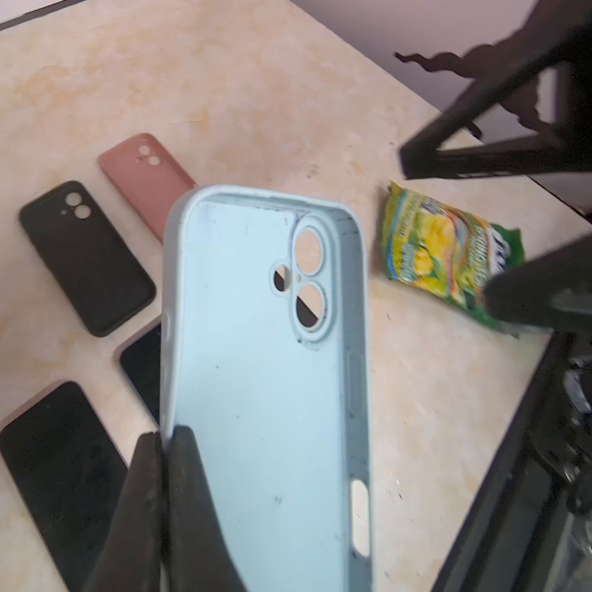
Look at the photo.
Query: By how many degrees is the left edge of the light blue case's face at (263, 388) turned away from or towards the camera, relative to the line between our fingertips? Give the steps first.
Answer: Normal (right, down, forward): x=0.72, y=0.02, z=-0.69
Line between the fingertips: x=0.94, y=-0.03, z=0.35
Result: 26° towards.
